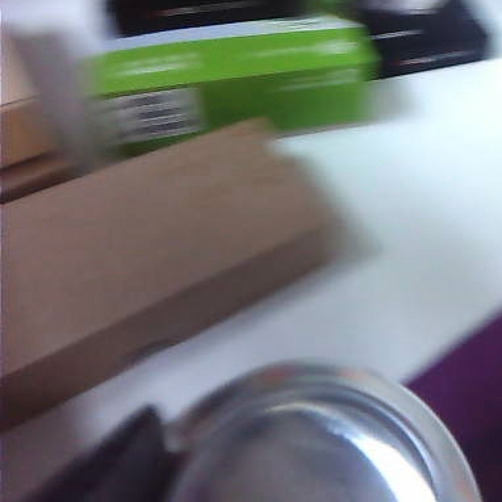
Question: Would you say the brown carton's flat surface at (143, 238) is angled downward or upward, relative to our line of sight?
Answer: Upward

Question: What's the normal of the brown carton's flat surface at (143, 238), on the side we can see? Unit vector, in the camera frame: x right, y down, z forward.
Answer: [-0.05, -0.55, -0.83]

